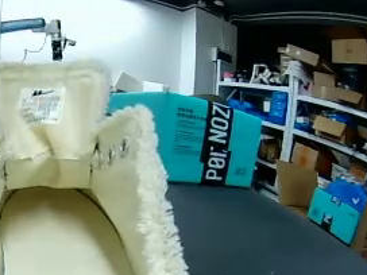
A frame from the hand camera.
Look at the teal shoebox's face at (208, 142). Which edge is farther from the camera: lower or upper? The lower edge.
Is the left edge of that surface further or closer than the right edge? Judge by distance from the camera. Closer.
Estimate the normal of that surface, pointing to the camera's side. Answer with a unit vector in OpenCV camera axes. [0.55, 0.15, -0.82]
